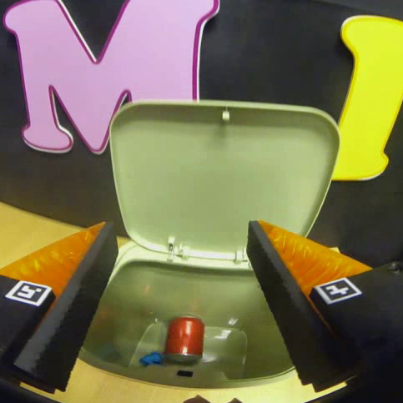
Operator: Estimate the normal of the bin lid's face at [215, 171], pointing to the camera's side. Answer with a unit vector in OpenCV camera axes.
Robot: [-0.13, 0.61, -0.78]
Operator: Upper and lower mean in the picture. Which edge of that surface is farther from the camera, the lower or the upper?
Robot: Lower.
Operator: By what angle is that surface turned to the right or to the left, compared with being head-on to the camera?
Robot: 5 deg left.
